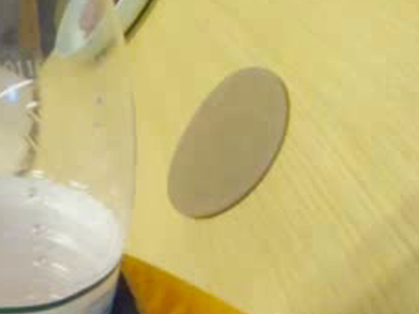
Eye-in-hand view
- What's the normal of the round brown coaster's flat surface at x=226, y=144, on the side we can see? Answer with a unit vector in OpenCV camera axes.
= [-0.72, -0.37, -0.58]
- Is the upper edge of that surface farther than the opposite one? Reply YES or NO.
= YES
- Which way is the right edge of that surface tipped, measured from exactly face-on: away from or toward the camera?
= Toward
